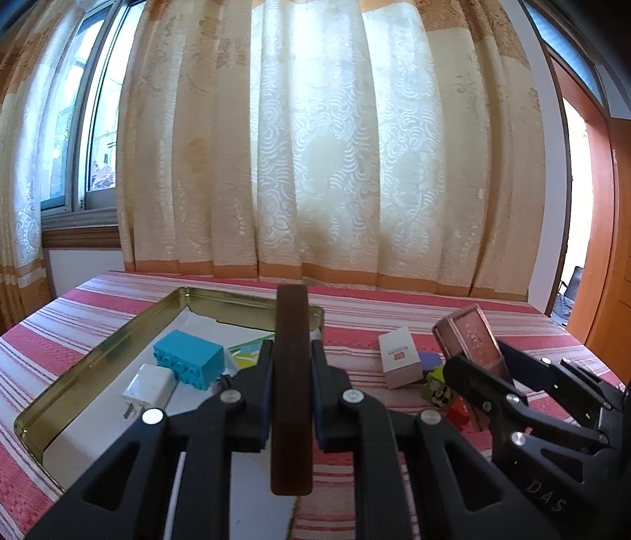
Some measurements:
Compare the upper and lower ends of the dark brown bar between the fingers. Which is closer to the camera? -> lower
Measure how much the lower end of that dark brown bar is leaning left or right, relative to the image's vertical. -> left by 1°
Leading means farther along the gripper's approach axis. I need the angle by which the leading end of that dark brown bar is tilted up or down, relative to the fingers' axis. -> up by 38°
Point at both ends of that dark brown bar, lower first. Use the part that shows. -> (x=292, y=496) and (x=294, y=284)
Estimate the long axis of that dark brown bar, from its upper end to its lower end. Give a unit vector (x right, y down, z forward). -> x=0.05, y=0.77, z=-0.64
